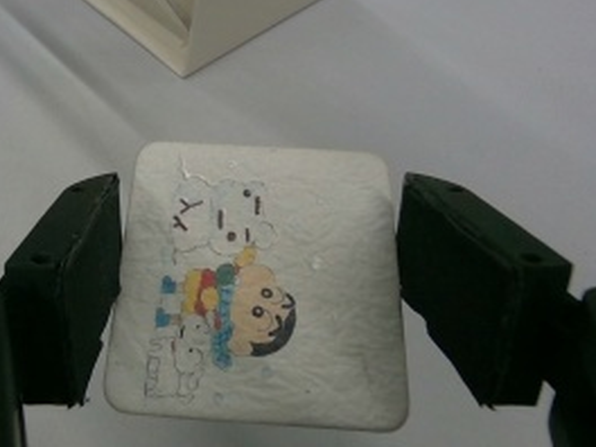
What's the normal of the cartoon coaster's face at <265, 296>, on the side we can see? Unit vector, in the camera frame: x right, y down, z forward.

(0.13, -0.35, -0.93)

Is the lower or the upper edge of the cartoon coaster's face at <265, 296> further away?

The upper edge.

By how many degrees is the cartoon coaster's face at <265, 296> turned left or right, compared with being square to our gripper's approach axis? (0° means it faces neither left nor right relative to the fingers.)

Left by 2 degrees.

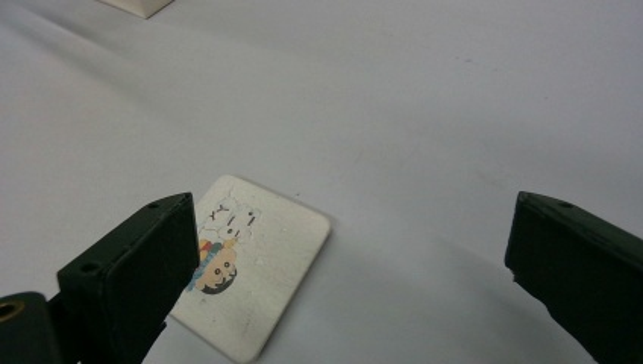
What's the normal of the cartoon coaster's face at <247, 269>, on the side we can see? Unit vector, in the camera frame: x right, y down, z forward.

(-0.12, -0.56, -0.82)

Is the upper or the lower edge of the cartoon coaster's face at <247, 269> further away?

The upper edge.

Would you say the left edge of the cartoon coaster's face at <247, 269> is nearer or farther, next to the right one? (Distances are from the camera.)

Farther.

